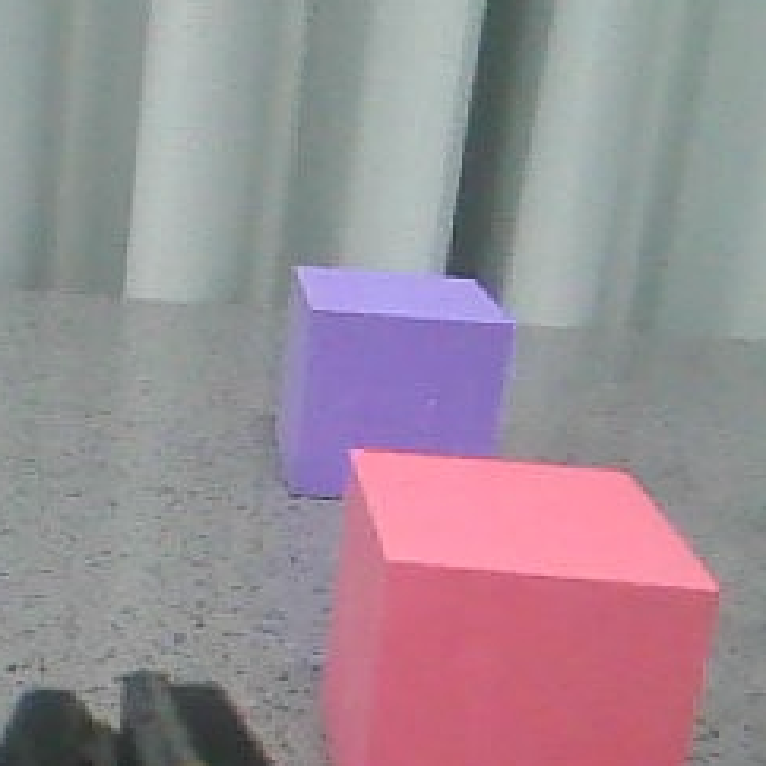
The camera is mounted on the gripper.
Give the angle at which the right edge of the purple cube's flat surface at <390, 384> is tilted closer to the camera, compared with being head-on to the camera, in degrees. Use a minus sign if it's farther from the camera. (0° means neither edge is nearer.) -9
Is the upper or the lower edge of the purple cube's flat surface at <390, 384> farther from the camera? lower
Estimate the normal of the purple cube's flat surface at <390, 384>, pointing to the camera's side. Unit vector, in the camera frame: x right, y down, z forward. (0.14, 0.34, -0.93)
